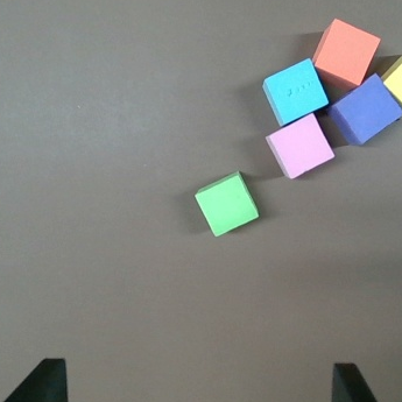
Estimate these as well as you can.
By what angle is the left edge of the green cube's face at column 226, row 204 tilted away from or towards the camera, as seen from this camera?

away by 2 degrees

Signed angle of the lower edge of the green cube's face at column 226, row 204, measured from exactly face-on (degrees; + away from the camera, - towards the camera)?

6

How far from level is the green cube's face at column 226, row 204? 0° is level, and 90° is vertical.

1 degree

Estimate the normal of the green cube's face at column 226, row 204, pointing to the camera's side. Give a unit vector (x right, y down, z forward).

x=-0.09, y=0.10, z=-0.99

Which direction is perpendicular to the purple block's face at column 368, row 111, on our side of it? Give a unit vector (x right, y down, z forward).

x=-0.08, y=0.12, z=-0.99

